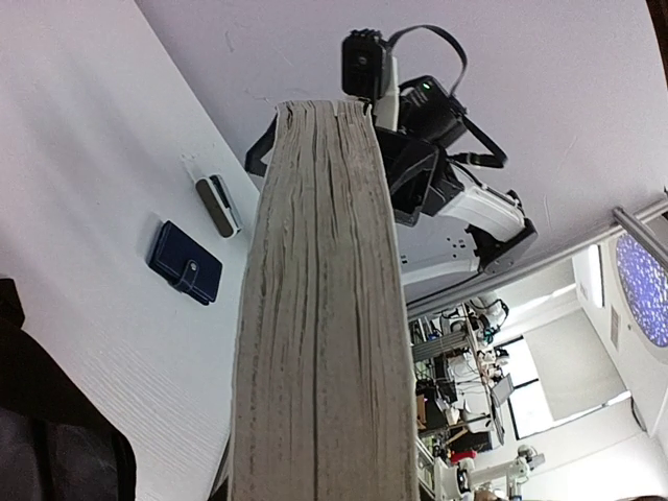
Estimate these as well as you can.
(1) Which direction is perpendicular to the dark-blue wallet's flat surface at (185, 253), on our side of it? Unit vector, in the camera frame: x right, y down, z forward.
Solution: [0.84, -0.37, -0.39]
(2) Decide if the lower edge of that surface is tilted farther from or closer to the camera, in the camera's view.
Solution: closer to the camera
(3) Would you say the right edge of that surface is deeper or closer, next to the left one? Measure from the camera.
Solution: deeper
